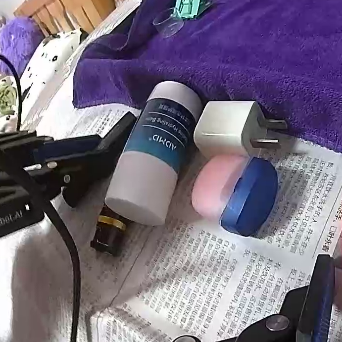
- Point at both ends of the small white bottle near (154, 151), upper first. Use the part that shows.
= (183, 84) and (132, 221)
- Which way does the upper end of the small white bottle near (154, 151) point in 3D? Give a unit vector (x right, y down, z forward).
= (0.30, -0.89, 0.35)
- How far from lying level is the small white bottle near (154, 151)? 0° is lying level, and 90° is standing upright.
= 1°.
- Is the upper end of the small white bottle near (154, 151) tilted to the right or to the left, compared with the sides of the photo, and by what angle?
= To the right by 20°.
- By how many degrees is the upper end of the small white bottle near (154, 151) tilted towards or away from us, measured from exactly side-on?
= Away from us by 24°.
